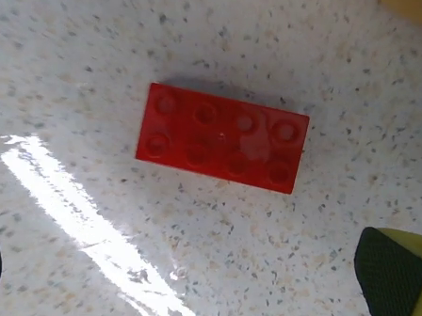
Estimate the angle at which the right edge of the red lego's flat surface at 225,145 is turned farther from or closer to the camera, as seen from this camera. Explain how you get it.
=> Normal (right, down, forward): (0.04, 0.10, -0.99)
Result: farther from the camera by 5 degrees
